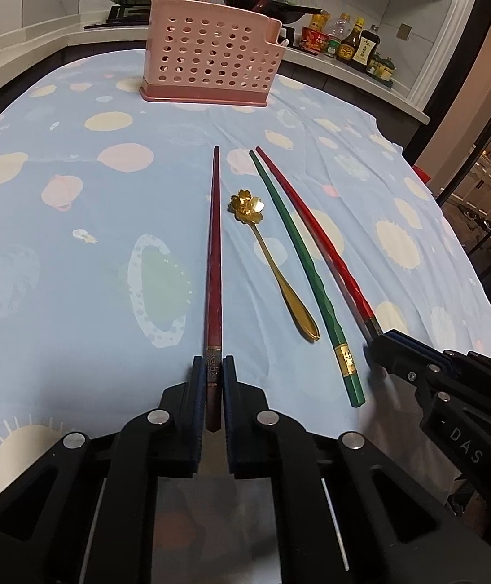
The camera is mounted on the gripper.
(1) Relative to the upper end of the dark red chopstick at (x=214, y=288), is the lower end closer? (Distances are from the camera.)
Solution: yes
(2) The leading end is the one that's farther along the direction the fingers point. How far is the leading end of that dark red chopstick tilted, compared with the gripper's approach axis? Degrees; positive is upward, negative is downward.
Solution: 42
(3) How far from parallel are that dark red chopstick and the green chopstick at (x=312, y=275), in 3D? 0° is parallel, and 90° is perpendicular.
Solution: 13 degrees
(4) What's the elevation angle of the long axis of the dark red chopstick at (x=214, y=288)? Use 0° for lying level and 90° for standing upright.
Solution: 3 degrees
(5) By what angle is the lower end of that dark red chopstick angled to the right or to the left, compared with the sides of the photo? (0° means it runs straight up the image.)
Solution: left by 1 degree
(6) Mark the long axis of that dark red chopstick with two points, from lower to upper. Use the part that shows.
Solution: (x=212, y=431) and (x=215, y=145)
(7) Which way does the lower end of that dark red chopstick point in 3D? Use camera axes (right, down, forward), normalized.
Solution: [0.05, 0.84, -0.54]
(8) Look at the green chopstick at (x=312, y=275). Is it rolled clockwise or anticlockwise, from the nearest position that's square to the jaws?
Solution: anticlockwise
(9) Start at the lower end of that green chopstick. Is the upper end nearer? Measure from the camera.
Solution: no
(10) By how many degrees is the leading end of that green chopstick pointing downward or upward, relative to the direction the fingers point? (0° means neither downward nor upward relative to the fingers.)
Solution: up by 46 degrees
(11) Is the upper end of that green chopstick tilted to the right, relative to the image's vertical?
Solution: no
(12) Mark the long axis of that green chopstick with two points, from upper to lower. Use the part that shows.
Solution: (x=250, y=150) and (x=359, y=406)
